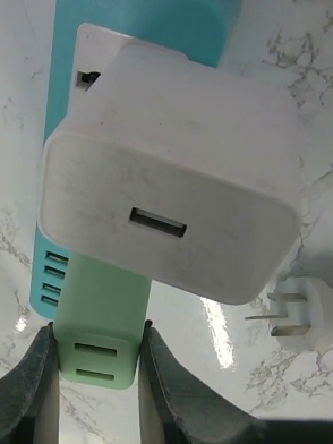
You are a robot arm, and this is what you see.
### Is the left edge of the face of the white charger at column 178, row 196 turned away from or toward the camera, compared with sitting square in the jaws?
Away

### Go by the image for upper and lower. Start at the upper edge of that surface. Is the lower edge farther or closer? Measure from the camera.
Farther

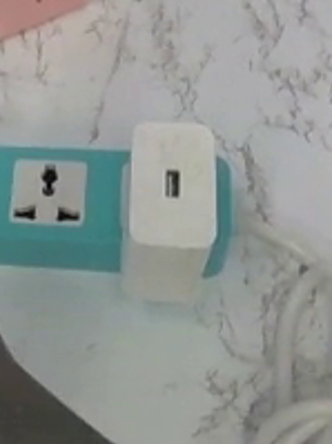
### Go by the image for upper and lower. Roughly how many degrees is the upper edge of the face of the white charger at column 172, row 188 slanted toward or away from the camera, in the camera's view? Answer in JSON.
{"direction": "away", "degrees": 28}

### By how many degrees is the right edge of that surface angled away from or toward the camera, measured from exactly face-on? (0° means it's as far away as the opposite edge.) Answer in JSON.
{"direction": "away", "degrees": 6}

